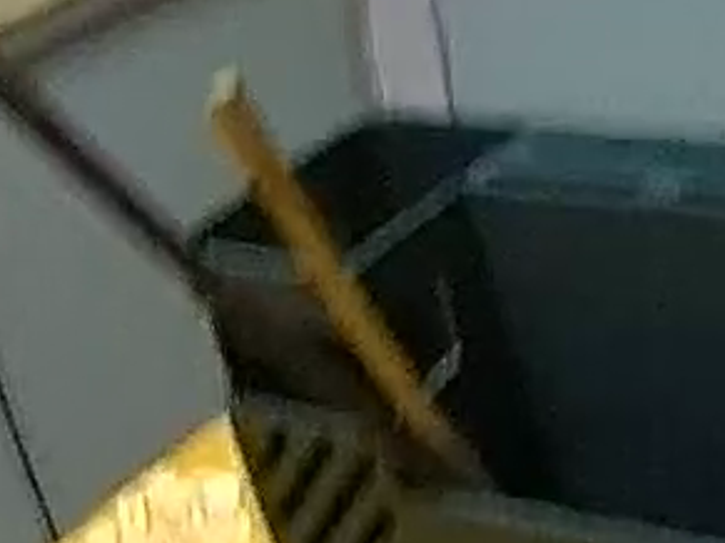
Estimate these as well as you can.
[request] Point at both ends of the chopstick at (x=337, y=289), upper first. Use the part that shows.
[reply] (x=212, y=78) and (x=474, y=494)
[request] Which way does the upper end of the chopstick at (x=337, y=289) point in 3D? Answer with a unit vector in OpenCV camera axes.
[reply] [-0.48, -0.73, -0.49]
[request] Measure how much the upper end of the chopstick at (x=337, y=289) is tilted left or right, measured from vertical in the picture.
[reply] 32° left
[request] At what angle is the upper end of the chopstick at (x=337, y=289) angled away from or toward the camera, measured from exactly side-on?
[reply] 30° toward the camera
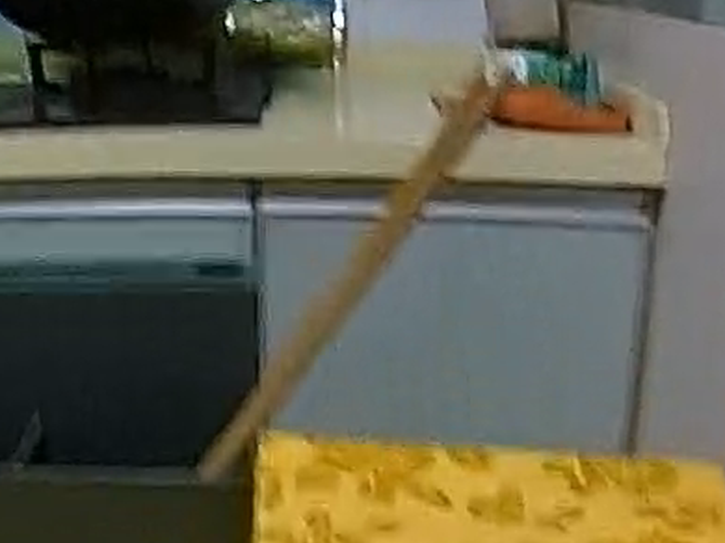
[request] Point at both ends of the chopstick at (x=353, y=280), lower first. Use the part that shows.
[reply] (x=203, y=482) and (x=497, y=76)
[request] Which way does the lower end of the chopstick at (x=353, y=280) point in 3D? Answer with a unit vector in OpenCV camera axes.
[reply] [-0.59, 0.80, 0.01]
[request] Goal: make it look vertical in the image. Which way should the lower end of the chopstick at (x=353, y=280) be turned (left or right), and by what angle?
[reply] turn it 36° right
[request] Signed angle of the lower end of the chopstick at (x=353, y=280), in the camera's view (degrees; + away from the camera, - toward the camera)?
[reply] 1
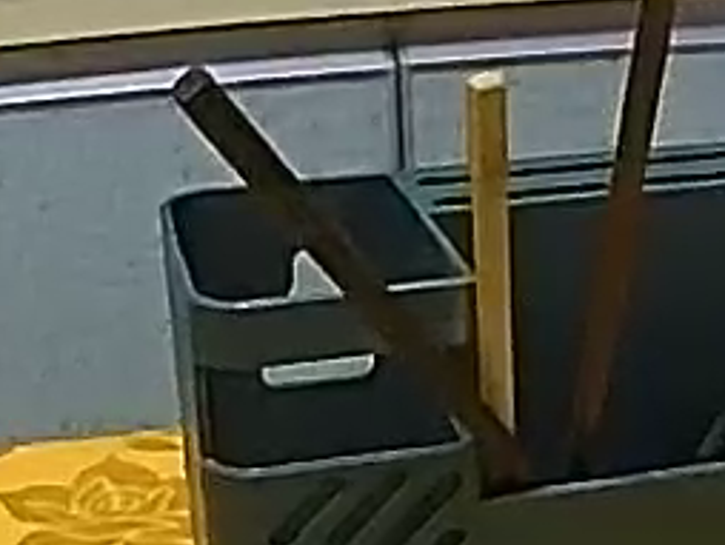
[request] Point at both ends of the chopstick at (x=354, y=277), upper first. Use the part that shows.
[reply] (x=183, y=75) and (x=526, y=478)
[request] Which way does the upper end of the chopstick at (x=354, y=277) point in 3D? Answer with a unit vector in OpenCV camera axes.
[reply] [-0.49, -0.58, -0.64]
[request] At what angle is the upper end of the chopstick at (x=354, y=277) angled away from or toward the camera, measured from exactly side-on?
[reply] 41° toward the camera
